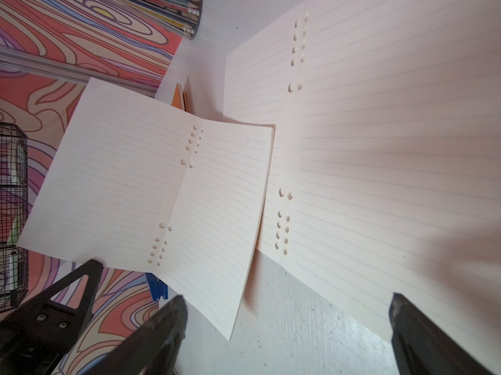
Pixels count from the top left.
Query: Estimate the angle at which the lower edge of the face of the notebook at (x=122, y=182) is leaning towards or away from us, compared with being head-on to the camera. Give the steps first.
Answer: Normal (right, down, forward): [0.28, 0.10, -0.95]
Result: away by 5 degrees
